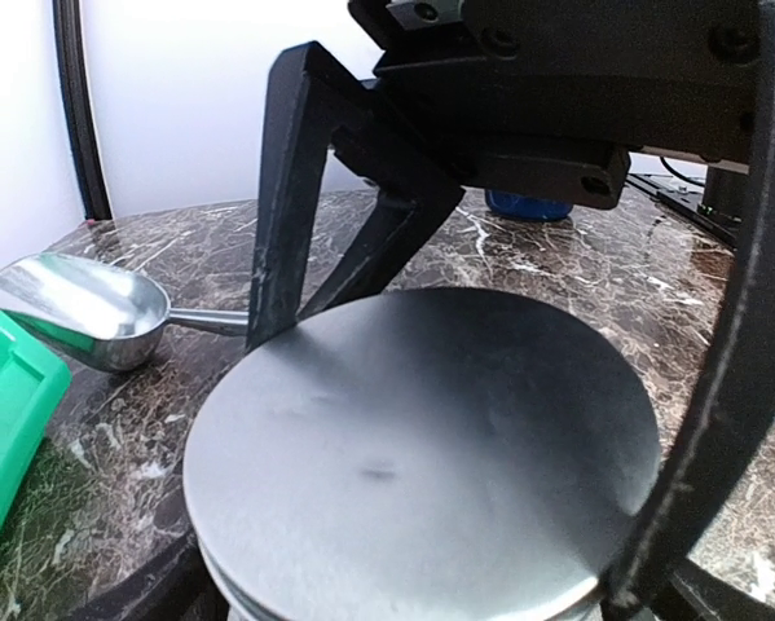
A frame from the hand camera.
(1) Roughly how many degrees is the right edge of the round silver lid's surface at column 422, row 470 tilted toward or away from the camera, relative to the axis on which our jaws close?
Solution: 4 deg toward the camera
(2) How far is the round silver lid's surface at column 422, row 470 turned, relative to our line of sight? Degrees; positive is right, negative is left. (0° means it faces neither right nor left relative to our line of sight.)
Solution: -5
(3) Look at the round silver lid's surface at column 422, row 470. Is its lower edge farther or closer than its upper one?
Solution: closer
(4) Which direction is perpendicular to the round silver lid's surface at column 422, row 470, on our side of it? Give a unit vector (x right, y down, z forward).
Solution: (-0.12, -0.82, -0.56)
